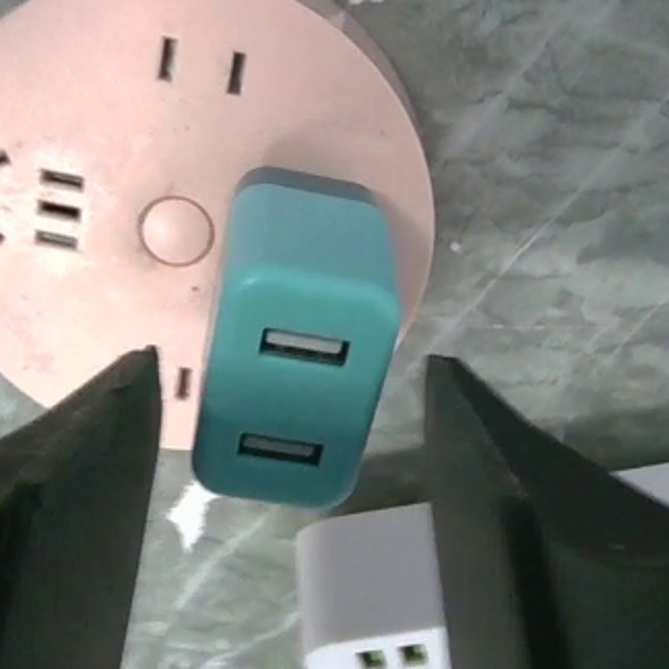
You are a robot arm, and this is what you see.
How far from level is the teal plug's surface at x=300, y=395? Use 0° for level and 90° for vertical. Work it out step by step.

Normal (right, down, forward): x=0.04, y=0.48, z=-0.87
Up: x=-0.01, y=0.46, z=-0.89
Result: 3°.

